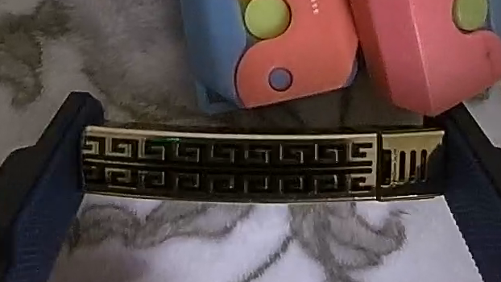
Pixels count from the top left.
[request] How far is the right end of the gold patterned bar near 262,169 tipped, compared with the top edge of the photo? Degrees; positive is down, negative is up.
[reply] 1
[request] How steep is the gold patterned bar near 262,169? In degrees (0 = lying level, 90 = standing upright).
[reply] 0°
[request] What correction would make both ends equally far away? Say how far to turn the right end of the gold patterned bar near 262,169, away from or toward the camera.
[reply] turn it toward the camera by 3°
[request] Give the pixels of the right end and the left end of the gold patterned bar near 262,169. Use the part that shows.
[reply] 444,164 and 81,156
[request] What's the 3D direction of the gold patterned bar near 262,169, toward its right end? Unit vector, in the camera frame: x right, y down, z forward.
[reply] (1.00, 0.03, 0.02)
